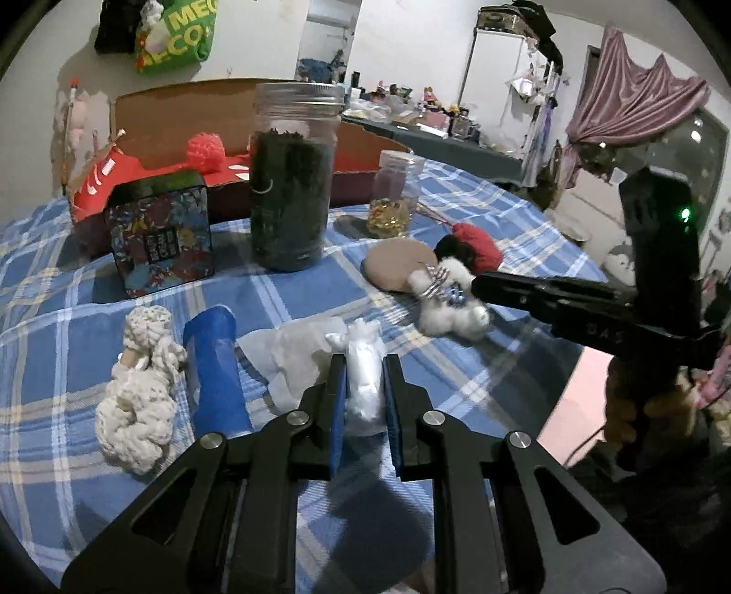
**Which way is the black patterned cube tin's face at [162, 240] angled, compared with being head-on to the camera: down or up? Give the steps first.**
Normal (right, down, forward): [0.60, 0.60, -0.53]
Result: down

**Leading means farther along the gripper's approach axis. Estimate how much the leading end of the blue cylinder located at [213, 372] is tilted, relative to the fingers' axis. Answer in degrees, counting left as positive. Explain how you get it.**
Ends: upper [211, 305]; lower [220, 438]
Axis, lower to upper (right, down, forward): [-0.36, -0.68, 0.63]
Fingers: [-0.02, -0.28, 0.96]
Result: 24

